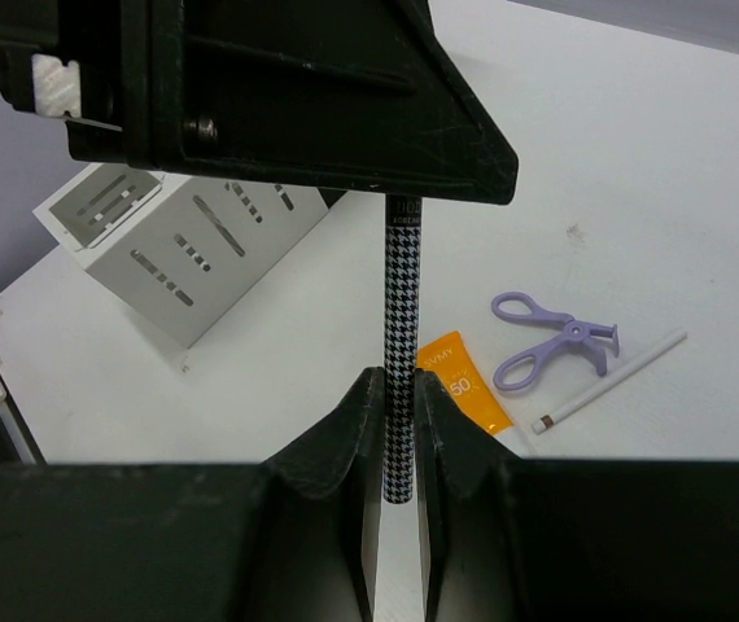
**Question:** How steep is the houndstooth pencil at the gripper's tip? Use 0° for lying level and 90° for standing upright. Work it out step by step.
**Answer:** Ends: lower (395,503); upper (405,196)
Axis, upper to lower (right, down, forward): [-0.03, 0.99, 0.11]
Up: [-0.30, -0.51, -0.81]
Result: 36 deg.

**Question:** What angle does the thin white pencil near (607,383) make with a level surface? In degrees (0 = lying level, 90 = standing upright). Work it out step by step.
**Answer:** Ends: right (685,331); left (534,431)
Axis, left to right (right, down, forward): [0.85, -0.53, 0.01]
Up: [-0.30, -0.51, -0.81]
Result: 0 deg.

